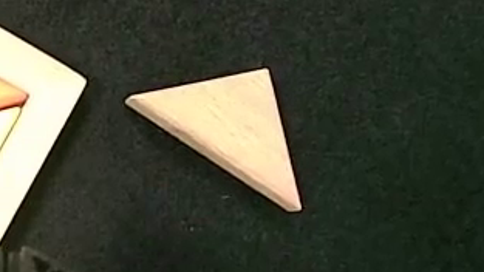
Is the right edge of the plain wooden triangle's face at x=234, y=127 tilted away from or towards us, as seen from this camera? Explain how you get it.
Normal (right, down, forward): x=0.32, y=-0.06, z=-0.95
Result: Away
